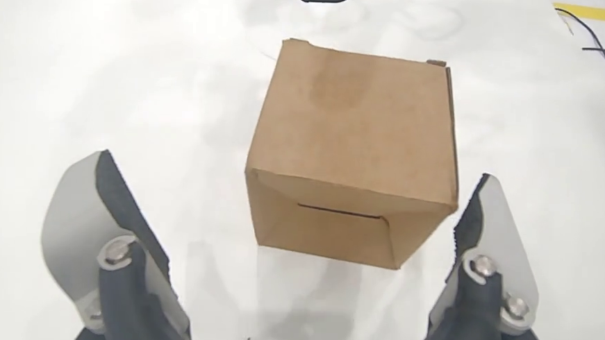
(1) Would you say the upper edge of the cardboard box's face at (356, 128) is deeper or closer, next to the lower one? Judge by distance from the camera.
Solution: deeper
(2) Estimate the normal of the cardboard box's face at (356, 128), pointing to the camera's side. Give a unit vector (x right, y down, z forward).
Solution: x=0.02, y=-0.52, z=-0.86
